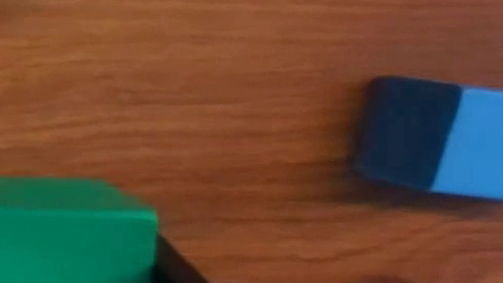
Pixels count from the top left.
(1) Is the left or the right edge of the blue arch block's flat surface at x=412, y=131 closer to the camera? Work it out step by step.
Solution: Normal (right, down, forward): x=-0.86, y=-0.07, z=-0.50
Result: Right.
